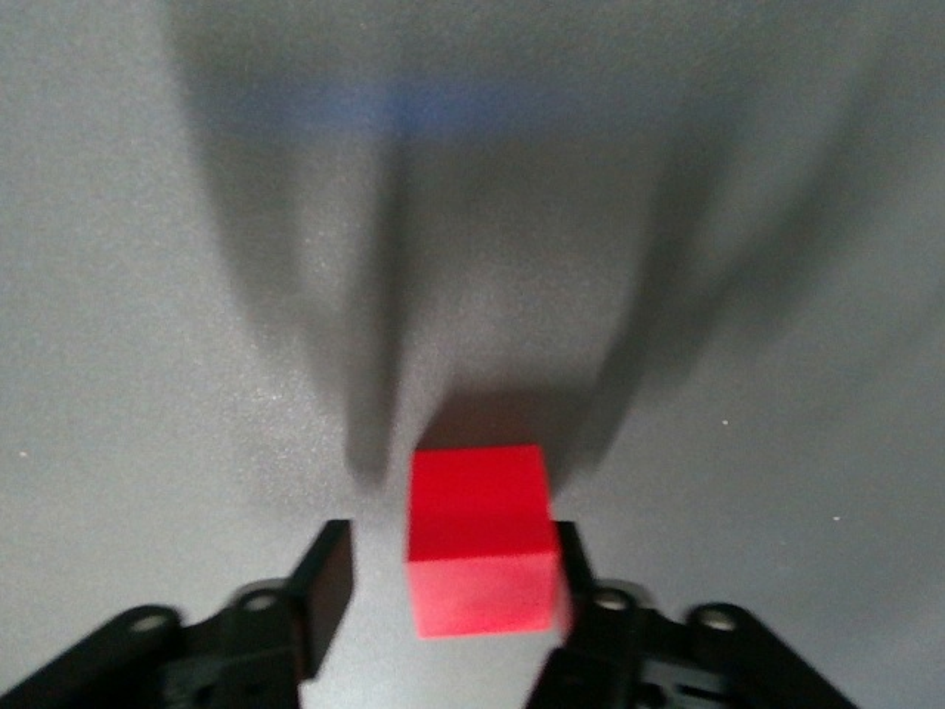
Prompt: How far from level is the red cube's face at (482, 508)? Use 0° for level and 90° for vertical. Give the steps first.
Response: Normal (right, down, forward): x=-0.01, y=-0.82, z=-0.57
Up: x=0.04, y=0.58, z=-0.81
Result: 89°.

